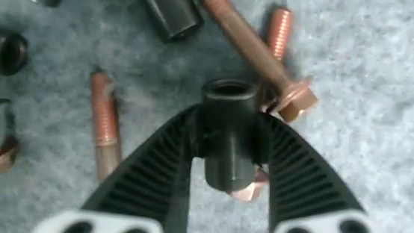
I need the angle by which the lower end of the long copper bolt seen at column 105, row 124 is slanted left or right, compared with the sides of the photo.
6° right.
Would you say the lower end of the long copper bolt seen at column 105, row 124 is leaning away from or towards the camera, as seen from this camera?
Away.
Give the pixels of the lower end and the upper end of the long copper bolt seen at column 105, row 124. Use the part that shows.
column 111, row 179 and column 100, row 71
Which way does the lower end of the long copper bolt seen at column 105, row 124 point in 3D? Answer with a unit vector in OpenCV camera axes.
[0.11, 0.98, 0.17]
